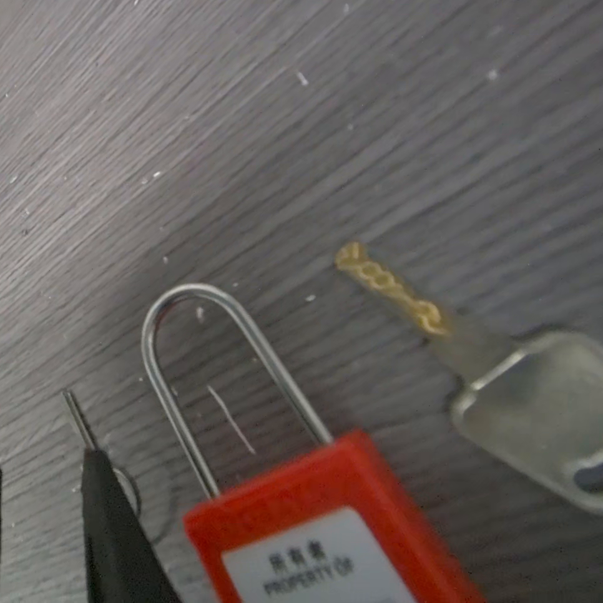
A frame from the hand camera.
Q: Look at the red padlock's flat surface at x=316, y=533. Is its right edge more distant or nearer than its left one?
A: nearer
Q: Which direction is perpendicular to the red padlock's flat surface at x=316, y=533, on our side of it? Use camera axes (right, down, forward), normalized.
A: (-0.17, -0.06, -0.98)
